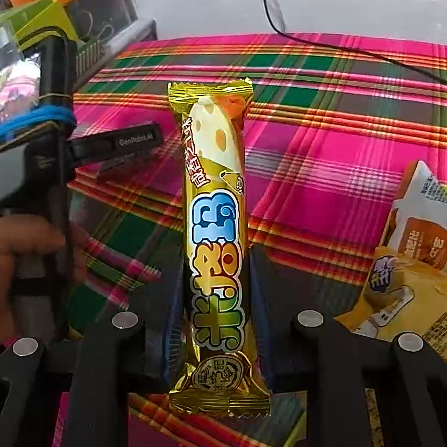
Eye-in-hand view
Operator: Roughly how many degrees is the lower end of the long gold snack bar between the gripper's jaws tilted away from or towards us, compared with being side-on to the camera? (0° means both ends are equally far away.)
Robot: towards by 4°
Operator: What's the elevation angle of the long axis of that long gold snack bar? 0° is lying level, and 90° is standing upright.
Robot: 28°
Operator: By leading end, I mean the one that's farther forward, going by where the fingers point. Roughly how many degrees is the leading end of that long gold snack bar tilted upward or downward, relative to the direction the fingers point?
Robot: up by 58°
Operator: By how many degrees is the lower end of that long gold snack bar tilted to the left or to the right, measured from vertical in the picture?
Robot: right by 2°
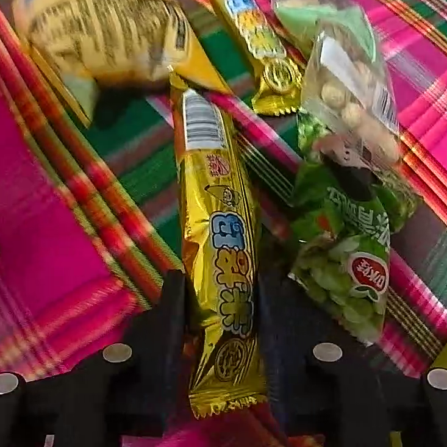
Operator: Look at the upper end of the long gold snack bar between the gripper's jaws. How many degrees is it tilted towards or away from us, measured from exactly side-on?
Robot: away by 27°
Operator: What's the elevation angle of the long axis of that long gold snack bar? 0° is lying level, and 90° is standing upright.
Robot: 3°
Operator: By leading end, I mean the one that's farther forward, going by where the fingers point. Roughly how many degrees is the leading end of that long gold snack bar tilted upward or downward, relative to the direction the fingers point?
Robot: up by 44°
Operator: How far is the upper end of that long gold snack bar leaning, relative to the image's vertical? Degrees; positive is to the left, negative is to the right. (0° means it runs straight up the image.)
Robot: 6
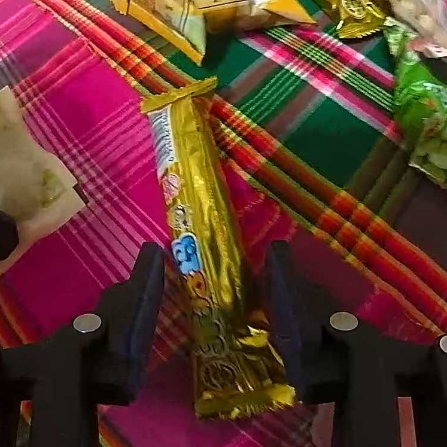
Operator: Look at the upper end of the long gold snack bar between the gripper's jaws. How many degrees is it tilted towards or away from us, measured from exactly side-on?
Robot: away by 20°
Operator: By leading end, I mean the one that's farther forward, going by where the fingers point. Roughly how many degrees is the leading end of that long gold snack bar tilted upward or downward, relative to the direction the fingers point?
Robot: up by 44°
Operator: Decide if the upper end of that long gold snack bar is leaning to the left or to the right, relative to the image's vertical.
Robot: left
